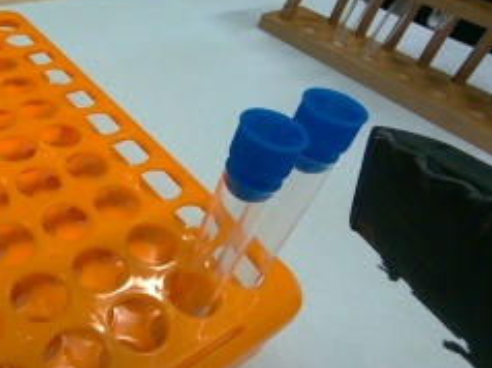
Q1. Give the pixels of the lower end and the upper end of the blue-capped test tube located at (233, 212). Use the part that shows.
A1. (184, 311) and (281, 114)

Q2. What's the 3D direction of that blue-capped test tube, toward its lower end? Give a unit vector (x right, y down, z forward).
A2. [-0.31, 0.65, 0.69]

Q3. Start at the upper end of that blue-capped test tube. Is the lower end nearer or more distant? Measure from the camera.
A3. More distant.

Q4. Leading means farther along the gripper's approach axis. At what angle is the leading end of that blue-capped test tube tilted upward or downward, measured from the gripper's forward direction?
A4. Downward by 65°.

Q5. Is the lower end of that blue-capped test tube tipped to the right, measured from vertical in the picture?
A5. No.

